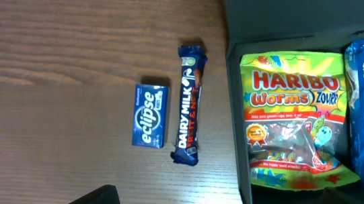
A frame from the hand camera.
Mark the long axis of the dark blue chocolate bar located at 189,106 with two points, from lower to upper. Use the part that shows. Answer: 186,165 and 192,46
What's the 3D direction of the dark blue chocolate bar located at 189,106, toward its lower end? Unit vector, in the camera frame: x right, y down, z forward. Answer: [-0.06, 1.00, 0.05]
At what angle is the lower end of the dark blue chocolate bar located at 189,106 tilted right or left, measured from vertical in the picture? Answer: 3 deg left.
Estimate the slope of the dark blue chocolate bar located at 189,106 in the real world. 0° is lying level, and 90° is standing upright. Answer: 0 deg.
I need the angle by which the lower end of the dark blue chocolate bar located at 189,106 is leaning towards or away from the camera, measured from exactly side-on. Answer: 4 deg away.
